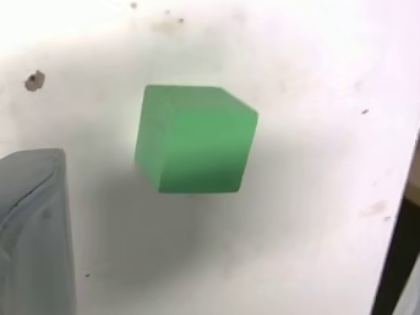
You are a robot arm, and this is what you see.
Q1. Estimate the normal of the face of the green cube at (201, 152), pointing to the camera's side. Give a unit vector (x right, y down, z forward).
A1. x=0.37, y=0.41, z=-0.83

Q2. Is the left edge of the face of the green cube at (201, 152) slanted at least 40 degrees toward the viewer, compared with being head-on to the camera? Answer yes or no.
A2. No.

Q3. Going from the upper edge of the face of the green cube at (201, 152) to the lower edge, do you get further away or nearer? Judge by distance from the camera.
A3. Further away.

